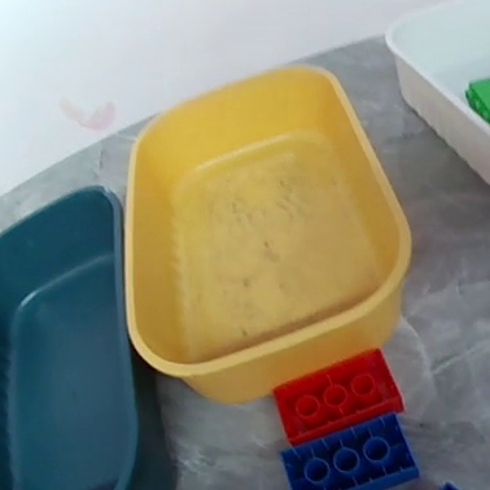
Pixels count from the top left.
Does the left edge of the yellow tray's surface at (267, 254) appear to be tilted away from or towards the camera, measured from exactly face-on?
Away.

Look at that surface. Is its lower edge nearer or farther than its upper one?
Nearer.

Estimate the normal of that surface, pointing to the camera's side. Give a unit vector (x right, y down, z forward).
[-0.32, -0.63, -0.71]

